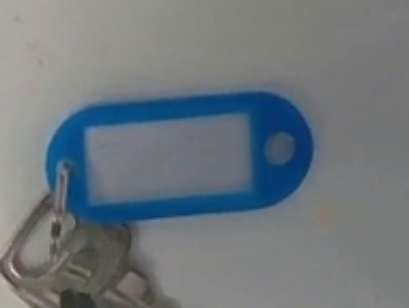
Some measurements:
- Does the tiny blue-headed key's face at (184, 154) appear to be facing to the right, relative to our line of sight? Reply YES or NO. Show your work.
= Normal (right, down, forward): [0.17, 0.26, -0.95]
Result: YES
